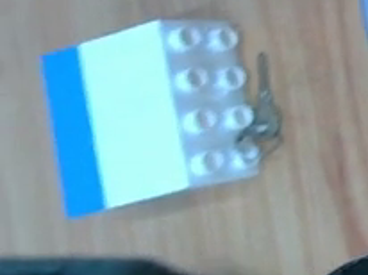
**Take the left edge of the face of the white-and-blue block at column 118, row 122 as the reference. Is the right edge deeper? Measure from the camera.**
No

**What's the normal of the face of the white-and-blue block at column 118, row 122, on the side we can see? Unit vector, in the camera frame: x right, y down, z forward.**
x=-0.75, y=0.08, z=-0.66

